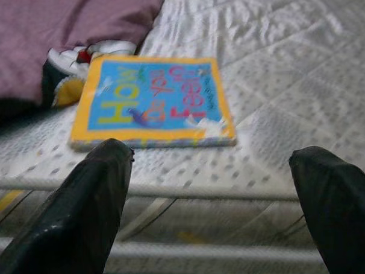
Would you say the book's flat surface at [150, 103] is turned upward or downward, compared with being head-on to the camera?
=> up
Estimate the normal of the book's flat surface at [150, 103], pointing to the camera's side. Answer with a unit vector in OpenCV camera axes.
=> [0.05, -0.65, -0.76]
